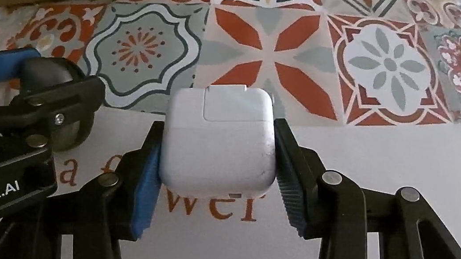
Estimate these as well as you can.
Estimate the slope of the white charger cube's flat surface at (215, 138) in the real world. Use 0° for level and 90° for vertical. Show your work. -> Normal (right, down, forward): [-0.03, -0.37, -0.93]
Up: [-0.01, -0.41, -0.91]
Result: 3°
